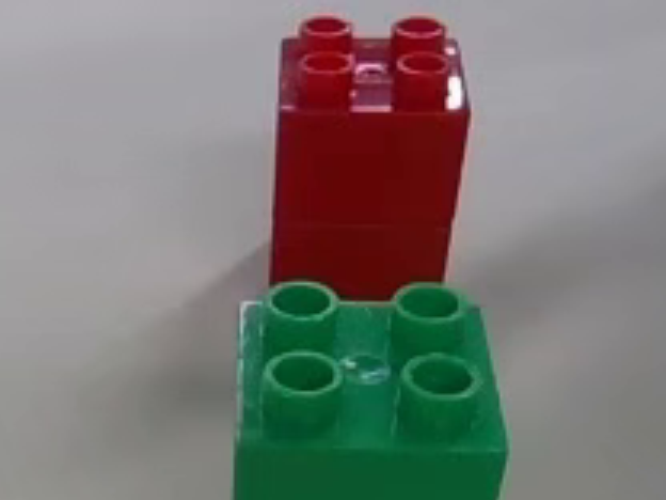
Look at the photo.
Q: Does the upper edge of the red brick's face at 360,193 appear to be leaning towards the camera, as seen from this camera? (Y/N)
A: Y
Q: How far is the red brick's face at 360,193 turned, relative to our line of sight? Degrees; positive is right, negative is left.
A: 2
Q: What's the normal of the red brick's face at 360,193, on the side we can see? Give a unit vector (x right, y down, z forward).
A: x=0.02, y=0.44, z=-0.90
